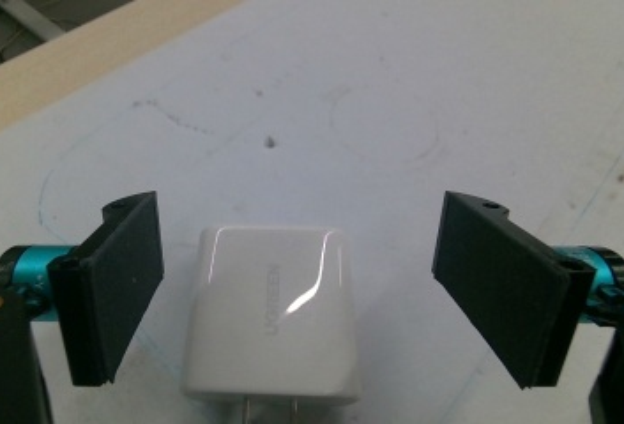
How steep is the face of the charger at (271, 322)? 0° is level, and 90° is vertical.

0 deg

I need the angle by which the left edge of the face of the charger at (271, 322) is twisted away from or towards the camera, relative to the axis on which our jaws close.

0 deg

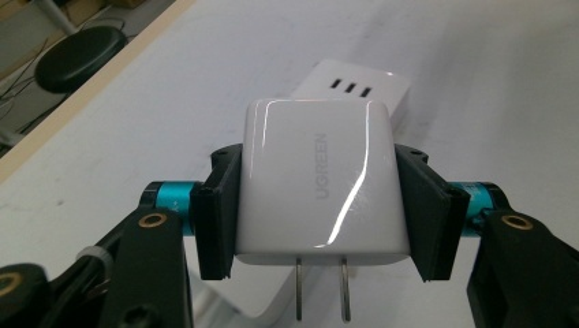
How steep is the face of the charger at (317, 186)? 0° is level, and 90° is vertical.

17 deg

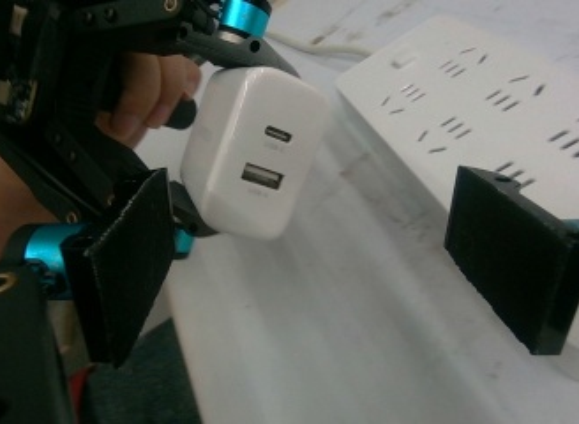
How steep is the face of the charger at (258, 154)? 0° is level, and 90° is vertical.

71 deg

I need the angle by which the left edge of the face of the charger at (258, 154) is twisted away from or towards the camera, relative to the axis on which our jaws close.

14 deg towards

